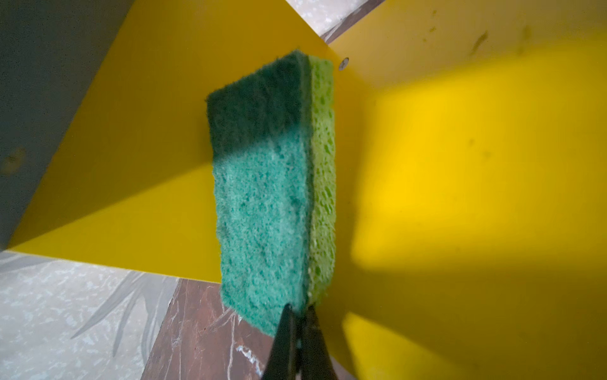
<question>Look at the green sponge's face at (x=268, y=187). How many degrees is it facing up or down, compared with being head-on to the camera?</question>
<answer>9 degrees down.</answer>
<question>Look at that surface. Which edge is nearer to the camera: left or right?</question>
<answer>Right.</answer>
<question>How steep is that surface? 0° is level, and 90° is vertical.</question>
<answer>29 degrees.</answer>
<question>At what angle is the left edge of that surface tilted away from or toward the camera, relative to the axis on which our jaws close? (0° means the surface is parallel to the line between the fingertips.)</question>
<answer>43 degrees away.</answer>
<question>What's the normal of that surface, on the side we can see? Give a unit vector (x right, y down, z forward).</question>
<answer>[-0.64, 0.11, -0.76]</answer>
